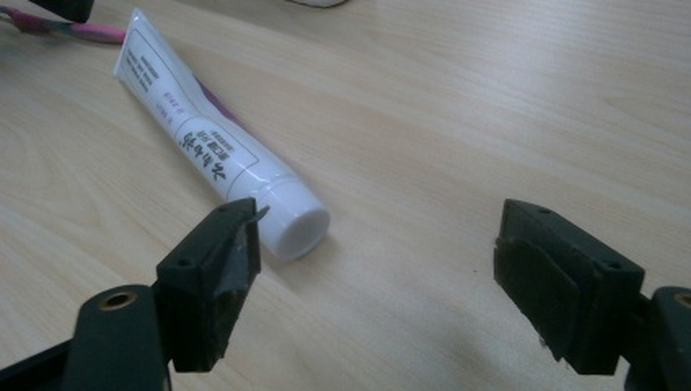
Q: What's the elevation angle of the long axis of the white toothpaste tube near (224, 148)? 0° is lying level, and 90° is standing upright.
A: 0°.
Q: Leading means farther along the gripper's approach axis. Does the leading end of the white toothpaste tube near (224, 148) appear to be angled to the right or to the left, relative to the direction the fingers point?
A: Left.
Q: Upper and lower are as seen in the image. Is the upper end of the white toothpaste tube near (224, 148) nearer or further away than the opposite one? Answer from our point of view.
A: Further away.
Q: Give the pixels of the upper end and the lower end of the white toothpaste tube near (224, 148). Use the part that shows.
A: (110, 28) and (315, 244)
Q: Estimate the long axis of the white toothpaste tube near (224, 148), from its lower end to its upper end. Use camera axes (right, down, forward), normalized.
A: (-0.66, -0.58, 0.47)
